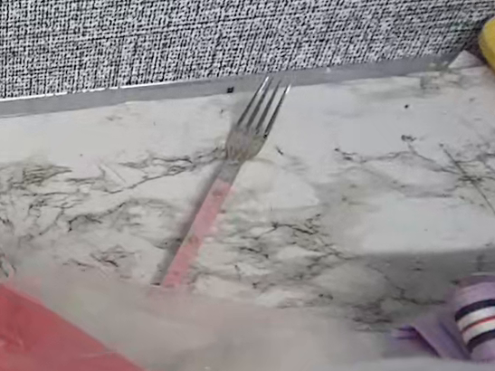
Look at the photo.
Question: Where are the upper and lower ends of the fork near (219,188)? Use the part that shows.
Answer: (278,74) and (167,290)

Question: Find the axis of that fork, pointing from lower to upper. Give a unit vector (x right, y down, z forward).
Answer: x=0.27, y=-0.64, z=0.72

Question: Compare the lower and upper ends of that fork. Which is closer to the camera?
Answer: Lower.

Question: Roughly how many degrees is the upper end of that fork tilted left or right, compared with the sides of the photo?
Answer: 27° right.

